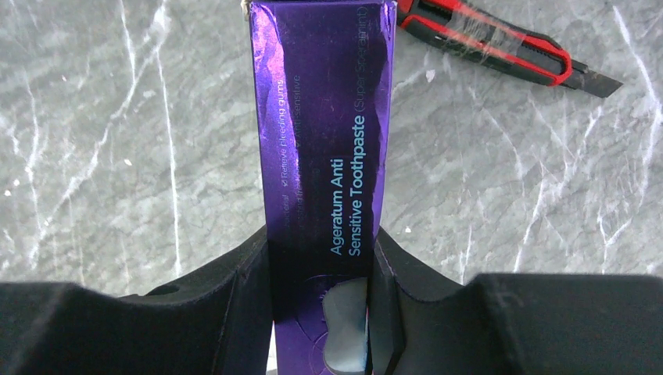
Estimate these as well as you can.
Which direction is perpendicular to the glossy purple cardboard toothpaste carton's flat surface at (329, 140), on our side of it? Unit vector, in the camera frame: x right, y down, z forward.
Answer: x=-0.08, y=0.31, z=-0.95
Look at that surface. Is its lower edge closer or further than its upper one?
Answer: further
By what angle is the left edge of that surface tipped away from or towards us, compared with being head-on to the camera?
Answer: away by 5°
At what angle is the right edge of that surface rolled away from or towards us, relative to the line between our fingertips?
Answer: towards by 3°
